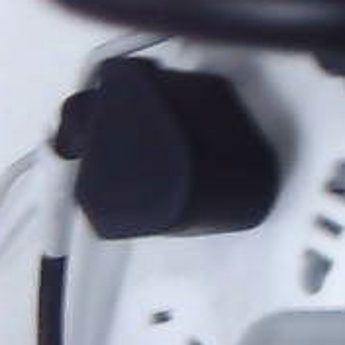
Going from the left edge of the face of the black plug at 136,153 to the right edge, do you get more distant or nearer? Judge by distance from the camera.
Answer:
nearer
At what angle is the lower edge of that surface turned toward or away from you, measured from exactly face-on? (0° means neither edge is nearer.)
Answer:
7° toward me
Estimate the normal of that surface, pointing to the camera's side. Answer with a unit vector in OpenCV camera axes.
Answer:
x=-0.81, y=-0.05, z=-0.59
